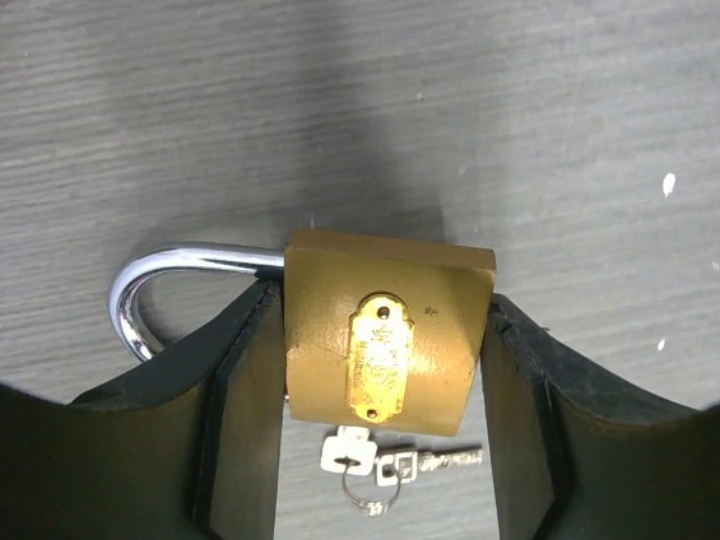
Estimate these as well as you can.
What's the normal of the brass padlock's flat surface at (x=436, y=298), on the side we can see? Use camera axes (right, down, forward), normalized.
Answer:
x=-0.10, y=0.46, z=-0.88
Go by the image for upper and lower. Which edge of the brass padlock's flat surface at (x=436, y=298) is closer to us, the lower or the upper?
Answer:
Upper
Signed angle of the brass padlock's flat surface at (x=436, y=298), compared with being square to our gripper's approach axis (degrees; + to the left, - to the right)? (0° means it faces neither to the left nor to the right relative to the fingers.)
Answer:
2
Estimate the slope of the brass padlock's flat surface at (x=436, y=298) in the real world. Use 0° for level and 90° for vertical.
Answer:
9 degrees
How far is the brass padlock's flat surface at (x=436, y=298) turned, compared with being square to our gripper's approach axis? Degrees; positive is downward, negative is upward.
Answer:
-26
